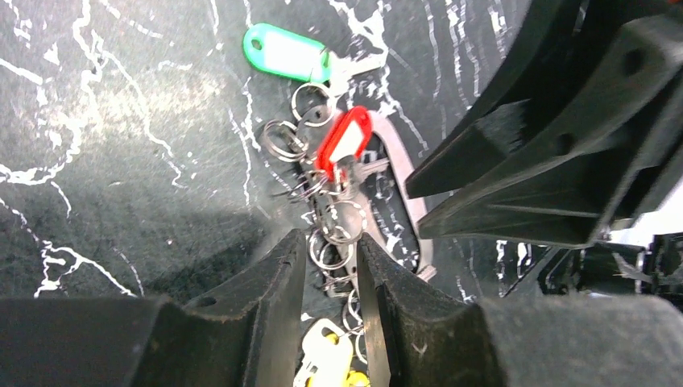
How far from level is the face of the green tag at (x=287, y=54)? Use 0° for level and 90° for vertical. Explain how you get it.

Normal (right, down, forward): [0.62, 0.00, -0.79]
Up: [0.62, 0.02, -0.78]
Result: 1 degree.

